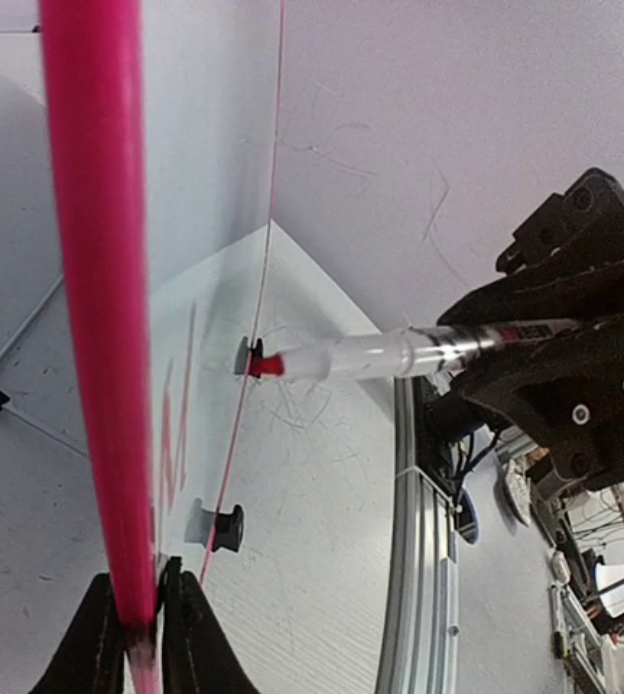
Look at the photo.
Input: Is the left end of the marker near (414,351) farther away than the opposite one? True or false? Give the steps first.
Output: Ends: left (249,374); right (579,324)
Axis, right to left (right, down, forward): [-0.89, 0.10, -0.45]
Result: false
